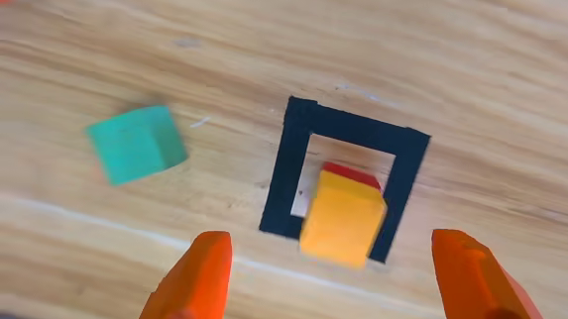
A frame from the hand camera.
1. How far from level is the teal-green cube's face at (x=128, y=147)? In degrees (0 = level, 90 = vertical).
1°
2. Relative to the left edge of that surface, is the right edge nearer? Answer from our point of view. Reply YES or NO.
YES
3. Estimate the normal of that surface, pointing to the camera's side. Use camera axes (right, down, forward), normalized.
[-0.15, 0.15, -0.98]
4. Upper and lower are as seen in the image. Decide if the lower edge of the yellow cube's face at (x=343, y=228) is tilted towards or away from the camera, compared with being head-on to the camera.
Away
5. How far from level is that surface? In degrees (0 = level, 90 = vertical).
1°
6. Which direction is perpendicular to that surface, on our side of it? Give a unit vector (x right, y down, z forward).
[-0.14, 0.14, -0.98]
